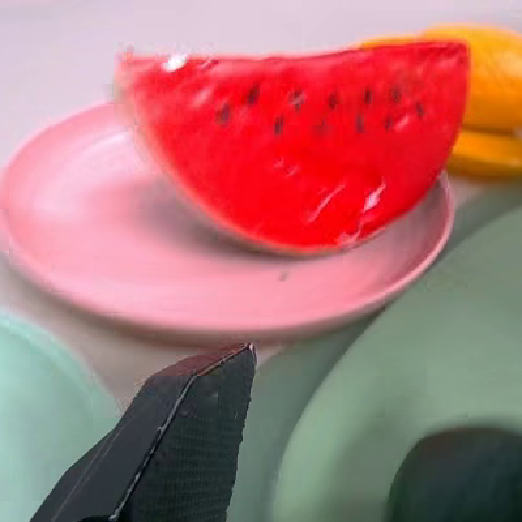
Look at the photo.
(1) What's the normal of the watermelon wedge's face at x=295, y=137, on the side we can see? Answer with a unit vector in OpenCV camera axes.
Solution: [0.30, 0.24, -0.92]
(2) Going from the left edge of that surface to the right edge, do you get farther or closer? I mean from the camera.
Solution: Farther
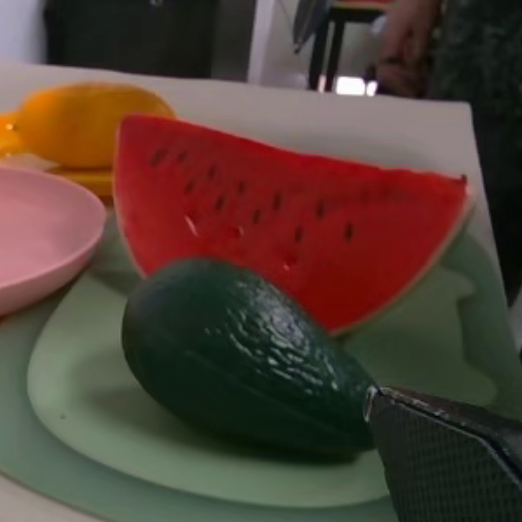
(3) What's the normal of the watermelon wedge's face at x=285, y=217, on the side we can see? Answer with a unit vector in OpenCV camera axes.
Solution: [-0.39, -0.07, -0.92]
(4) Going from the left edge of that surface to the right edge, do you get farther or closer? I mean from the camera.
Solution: Closer
